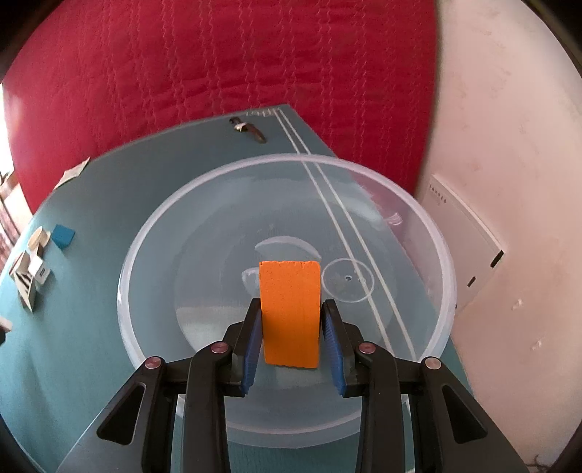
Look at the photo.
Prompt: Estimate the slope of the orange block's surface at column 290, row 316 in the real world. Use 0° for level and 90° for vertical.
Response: 49°.

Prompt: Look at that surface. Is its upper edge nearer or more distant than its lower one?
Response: Nearer.

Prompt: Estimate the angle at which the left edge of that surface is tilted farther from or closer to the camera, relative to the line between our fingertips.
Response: Farther by 9°.

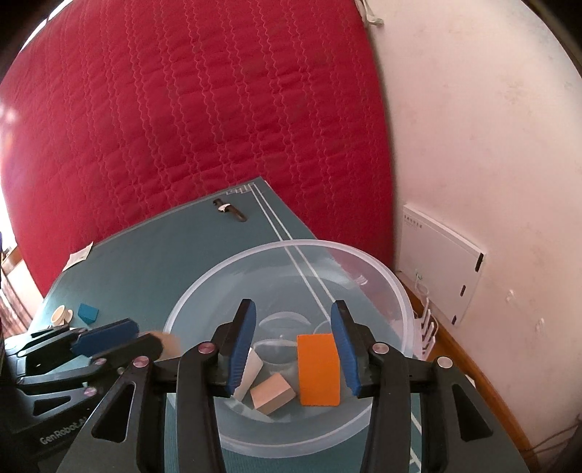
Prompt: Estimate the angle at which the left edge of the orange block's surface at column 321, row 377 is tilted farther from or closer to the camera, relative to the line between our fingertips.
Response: Farther by 9°.

